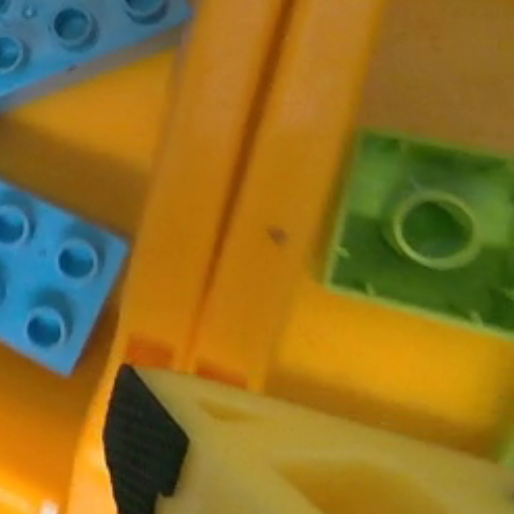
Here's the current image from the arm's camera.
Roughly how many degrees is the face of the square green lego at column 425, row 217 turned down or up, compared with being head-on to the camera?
2 degrees down
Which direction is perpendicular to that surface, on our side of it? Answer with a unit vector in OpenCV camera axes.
x=0.06, y=0.08, z=-0.99
